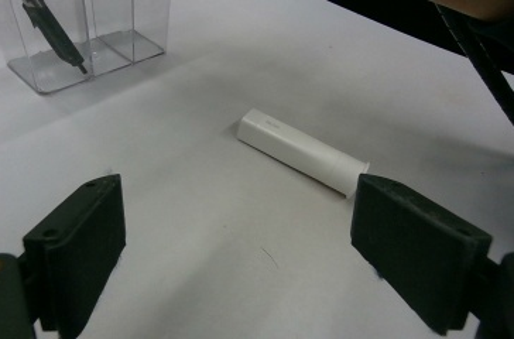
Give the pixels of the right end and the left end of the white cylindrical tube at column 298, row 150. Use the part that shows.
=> column 360, row 181 and column 240, row 120
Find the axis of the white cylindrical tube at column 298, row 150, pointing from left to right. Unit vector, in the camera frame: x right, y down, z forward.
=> [0.85, 0.48, -0.21]
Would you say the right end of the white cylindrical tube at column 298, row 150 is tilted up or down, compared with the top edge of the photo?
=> Down.
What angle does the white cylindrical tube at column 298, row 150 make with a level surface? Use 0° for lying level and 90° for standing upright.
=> 3°.
